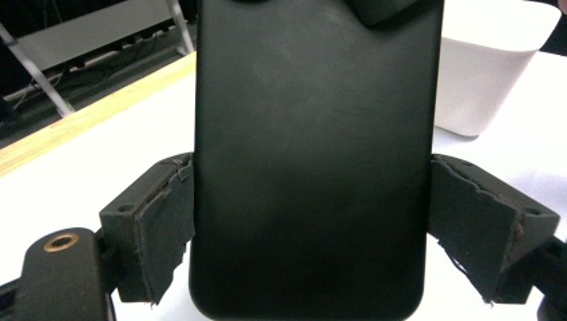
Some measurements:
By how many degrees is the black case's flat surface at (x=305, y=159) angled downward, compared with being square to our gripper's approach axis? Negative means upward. -14
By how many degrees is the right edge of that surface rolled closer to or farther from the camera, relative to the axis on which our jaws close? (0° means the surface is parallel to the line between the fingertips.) 2 degrees closer to the camera
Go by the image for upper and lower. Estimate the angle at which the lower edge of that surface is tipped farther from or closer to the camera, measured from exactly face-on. 3 degrees farther from the camera
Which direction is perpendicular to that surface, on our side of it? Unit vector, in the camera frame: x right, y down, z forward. [-0.03, 0.06, -1.00]
